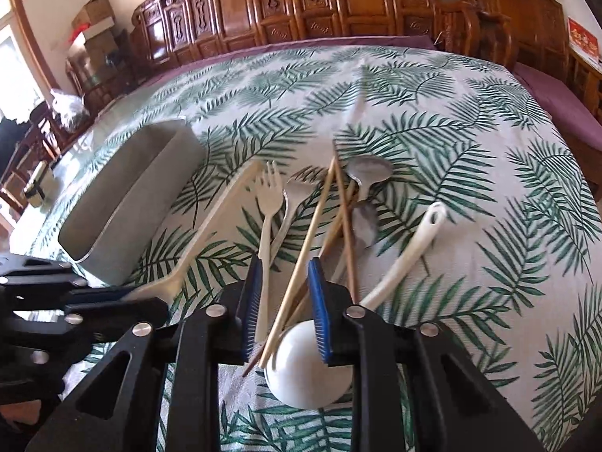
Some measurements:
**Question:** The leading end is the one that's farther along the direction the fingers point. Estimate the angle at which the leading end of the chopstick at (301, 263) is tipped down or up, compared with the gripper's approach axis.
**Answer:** 36° up.

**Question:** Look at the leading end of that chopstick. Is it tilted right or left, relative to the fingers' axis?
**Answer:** Right.

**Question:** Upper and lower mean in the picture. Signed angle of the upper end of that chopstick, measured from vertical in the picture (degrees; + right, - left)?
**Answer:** 19

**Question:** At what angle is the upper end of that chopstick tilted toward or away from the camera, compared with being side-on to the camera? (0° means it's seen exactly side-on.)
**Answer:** 31° away.

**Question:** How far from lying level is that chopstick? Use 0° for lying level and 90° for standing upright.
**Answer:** 4°.

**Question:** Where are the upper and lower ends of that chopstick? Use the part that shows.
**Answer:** (335, 157) and (261, 367)

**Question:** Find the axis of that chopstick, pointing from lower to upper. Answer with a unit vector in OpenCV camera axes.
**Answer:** (0.29, -0.78, 0.55)

